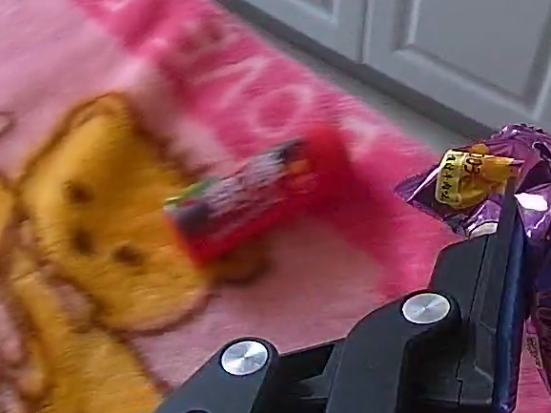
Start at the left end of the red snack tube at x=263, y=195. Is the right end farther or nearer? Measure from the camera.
farther
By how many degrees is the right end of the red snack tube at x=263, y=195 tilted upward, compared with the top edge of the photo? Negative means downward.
28
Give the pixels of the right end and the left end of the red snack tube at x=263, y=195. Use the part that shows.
x=349, y=150 and x=179, y=240
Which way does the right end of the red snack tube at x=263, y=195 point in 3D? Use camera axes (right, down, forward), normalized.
(0.85, -0.46, 0.24)
